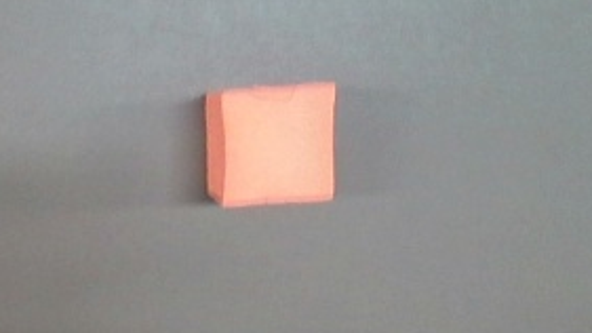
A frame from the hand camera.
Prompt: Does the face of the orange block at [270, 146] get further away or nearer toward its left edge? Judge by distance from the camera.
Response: nearer

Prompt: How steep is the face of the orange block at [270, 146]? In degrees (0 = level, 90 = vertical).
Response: 4°

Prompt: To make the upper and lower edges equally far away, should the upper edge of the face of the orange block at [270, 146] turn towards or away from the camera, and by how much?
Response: turn it 2° away from the camera

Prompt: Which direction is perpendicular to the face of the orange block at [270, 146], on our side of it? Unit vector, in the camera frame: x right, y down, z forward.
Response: x=0.19, y=0.05, z=-0.98

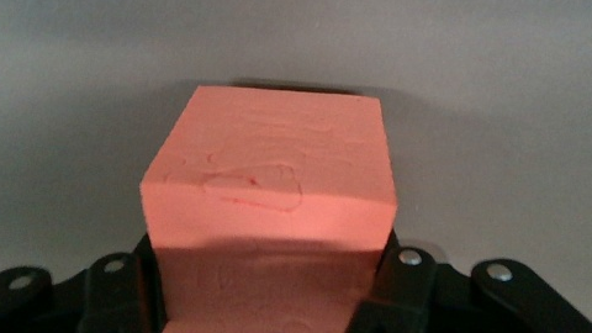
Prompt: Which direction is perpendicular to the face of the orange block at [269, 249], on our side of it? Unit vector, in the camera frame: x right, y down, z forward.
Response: x=-0.04, y=0.60, z=-0.80

